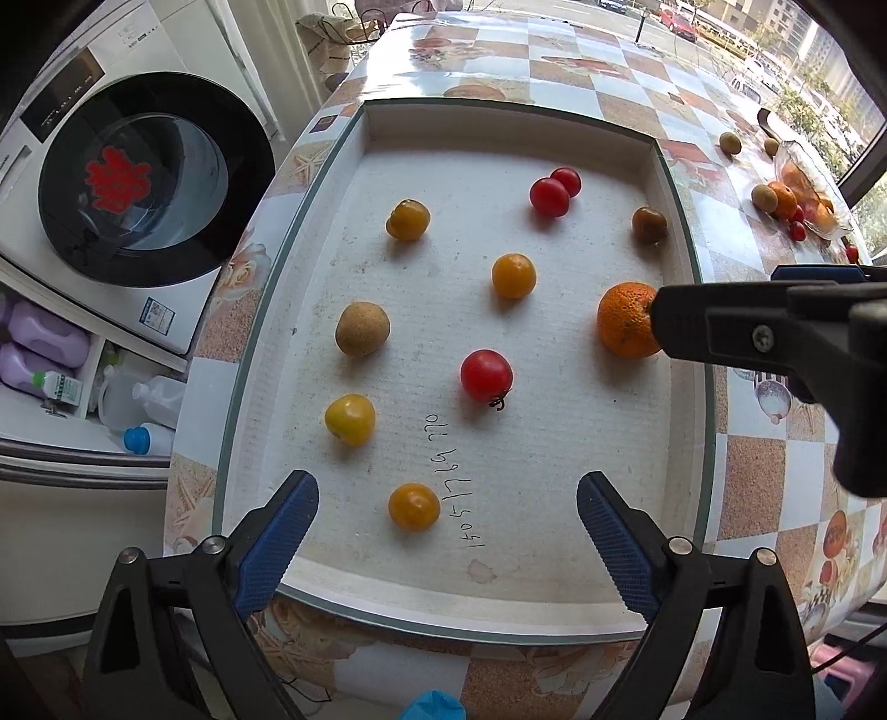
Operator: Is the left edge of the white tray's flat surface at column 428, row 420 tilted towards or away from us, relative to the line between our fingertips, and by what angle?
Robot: 4° away
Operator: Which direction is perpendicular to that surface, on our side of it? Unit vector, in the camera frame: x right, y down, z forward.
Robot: [-0.06, -0.30, -0.95]
